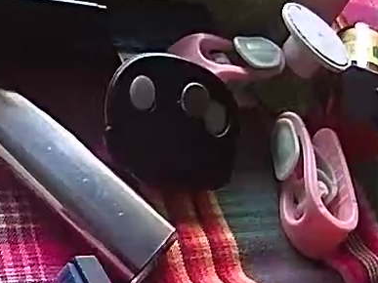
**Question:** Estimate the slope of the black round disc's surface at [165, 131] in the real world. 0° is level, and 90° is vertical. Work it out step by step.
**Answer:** Normal (right, down, forward): [0.48, -0.14, -0.87]
Up: [0.47, -0.60, -0.65]
Result: 29 degrees

